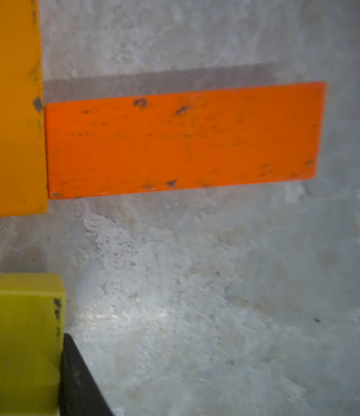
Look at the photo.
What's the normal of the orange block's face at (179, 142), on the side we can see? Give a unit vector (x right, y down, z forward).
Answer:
[0.56, 0.18, -0.81]
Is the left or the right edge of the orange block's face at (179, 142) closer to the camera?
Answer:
The left edge
